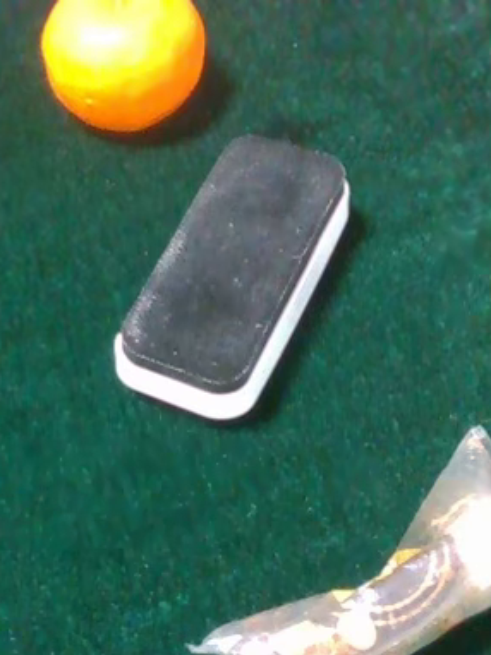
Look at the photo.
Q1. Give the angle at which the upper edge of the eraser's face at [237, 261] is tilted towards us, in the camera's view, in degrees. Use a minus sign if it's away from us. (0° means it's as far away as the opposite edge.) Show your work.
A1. Normal (right, down, forward): (0.03, -0.57, -0.82)
Result: -38

